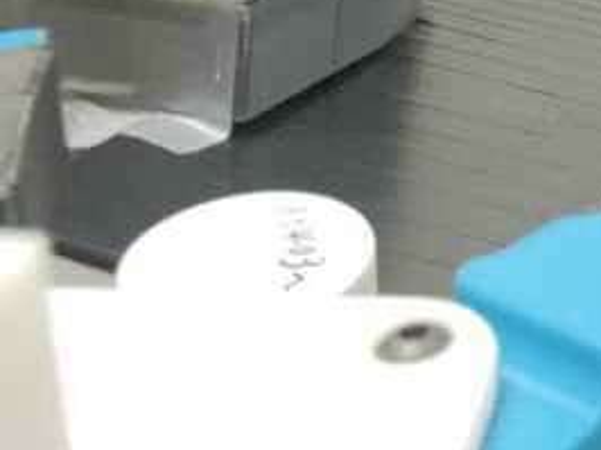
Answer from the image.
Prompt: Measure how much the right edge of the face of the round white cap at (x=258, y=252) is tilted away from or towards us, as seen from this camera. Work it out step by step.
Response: Normal (right, down, forward): x=-0.05, y=-0.68, z=-0.73
Result: 6 degrees towards

